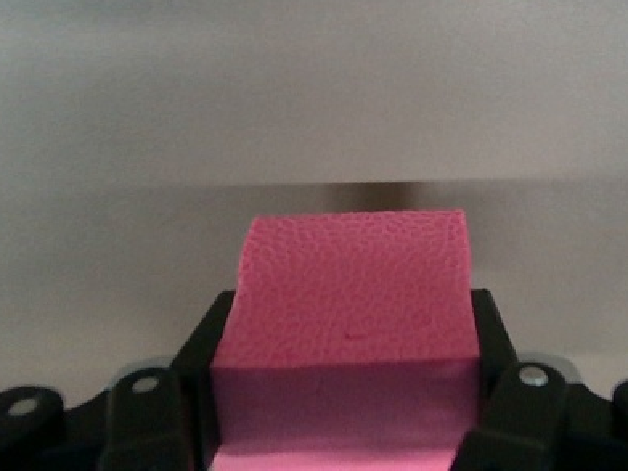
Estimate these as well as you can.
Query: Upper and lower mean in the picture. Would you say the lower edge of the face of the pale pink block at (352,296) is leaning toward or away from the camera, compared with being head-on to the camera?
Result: toward
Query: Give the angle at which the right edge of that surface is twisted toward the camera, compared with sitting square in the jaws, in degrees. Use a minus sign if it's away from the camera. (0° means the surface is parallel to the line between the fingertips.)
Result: 0
